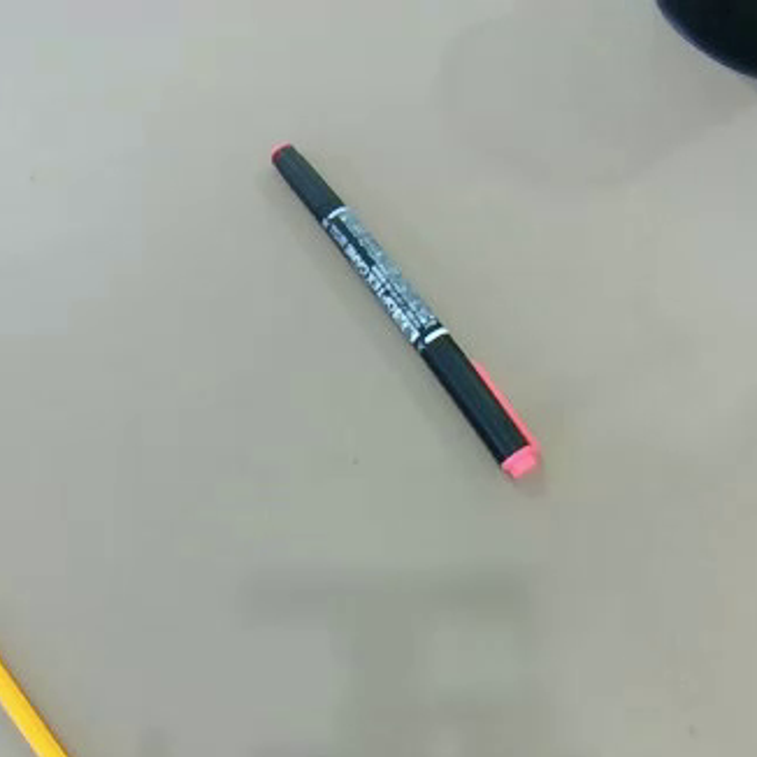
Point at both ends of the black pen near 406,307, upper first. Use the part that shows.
275,151 and 529,470
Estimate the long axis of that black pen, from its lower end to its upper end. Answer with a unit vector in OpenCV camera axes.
(-0.57, -0.77, 0.28)
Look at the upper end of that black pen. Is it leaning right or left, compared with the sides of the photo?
Left.
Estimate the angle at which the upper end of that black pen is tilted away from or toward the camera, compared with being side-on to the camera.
Away from the camera by 20 deg.
